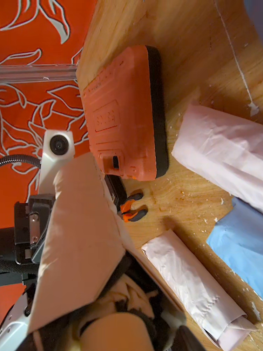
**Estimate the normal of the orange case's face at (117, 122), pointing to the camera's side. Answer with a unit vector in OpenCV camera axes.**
x=-0.88, y=0.16, z=-0.45

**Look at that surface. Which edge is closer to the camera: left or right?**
right

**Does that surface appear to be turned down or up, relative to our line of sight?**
down

